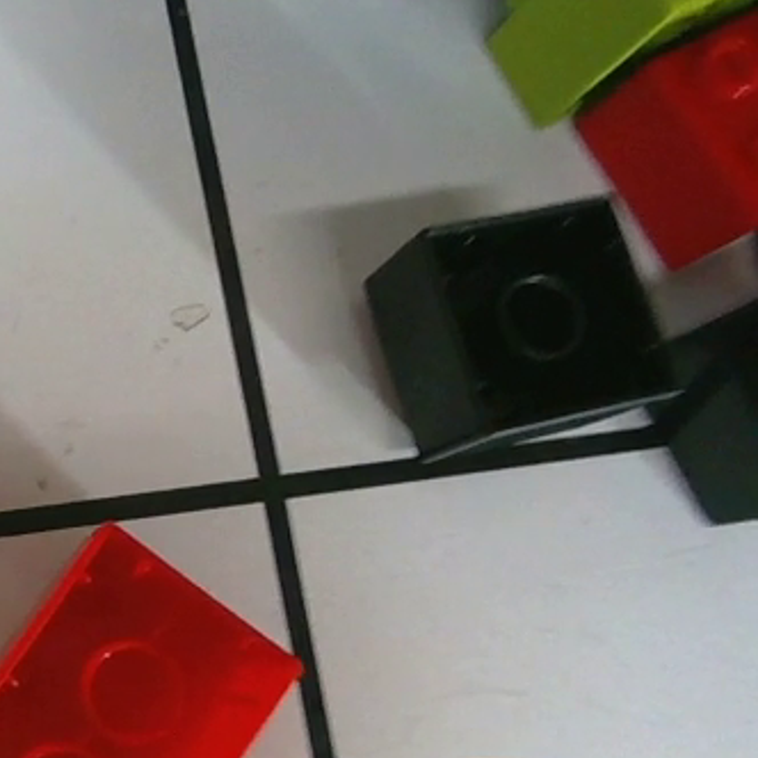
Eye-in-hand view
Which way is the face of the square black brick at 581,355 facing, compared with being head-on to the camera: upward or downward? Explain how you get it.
Normal (right, down, forward): x=0.42, y=-0.26, z=-0.87
Result: Upward.
